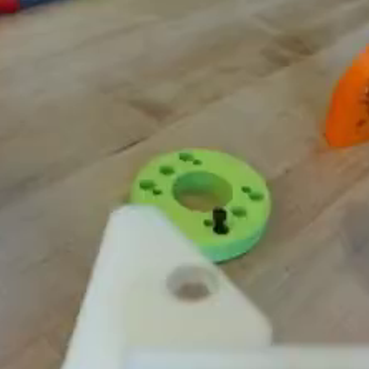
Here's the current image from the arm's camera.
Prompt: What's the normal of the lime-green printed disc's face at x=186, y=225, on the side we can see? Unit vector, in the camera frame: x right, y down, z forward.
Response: (0.08, -0.74, -0.67)

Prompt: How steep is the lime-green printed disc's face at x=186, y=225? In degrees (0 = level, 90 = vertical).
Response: 1 deg

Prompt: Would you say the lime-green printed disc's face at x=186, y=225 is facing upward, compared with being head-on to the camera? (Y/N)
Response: Y

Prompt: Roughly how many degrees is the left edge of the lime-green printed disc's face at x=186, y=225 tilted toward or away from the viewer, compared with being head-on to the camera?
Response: toward the viewer by 6 deg

